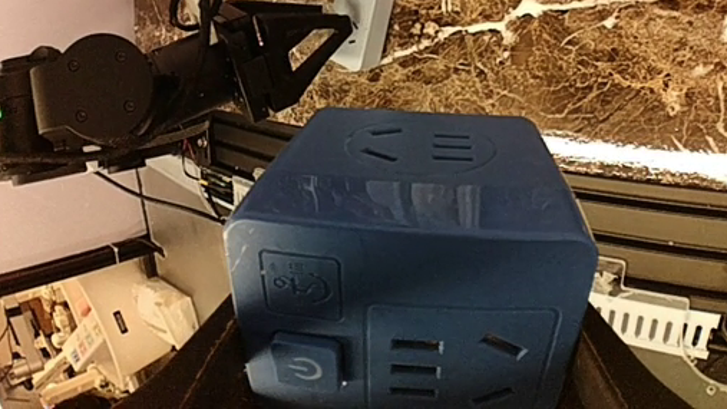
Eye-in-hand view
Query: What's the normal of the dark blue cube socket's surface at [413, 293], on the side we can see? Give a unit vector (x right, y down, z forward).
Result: x=-0.15, y=0.44, z=-0.89
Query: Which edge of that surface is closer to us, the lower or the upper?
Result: upper
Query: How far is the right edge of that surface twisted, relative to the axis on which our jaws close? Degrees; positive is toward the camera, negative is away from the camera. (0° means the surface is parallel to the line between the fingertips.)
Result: 4
